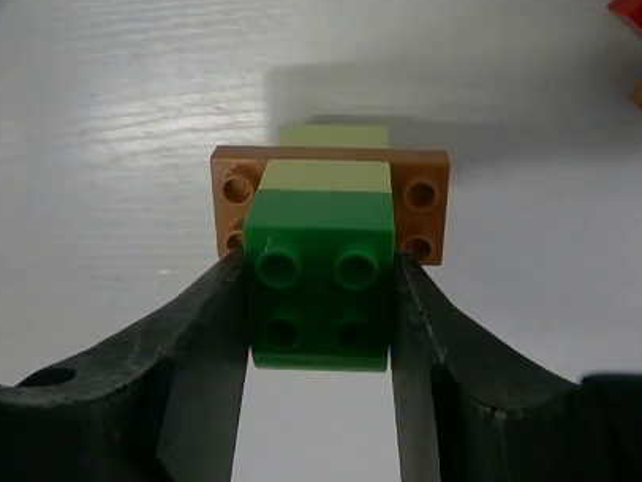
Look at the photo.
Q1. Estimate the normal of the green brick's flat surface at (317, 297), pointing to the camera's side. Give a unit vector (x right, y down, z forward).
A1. x=-0.05, y=0.38, z=-0.92

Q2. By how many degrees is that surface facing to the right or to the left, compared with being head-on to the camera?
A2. left by 4 deg

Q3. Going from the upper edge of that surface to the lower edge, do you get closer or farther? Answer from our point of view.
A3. farther

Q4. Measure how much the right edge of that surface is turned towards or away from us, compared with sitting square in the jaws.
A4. 0 deg

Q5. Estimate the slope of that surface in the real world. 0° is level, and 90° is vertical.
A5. 7 deg

